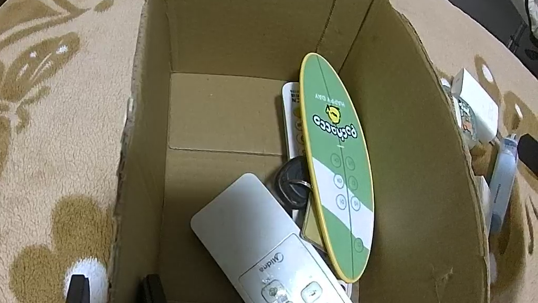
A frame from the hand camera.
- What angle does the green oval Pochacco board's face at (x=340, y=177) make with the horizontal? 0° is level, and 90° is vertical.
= 16°
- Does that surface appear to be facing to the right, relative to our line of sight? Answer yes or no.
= yes
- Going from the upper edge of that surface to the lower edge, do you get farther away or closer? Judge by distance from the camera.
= closer
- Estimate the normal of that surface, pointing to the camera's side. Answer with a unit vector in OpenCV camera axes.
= x=0.40, y=-0.37, z=-0.84
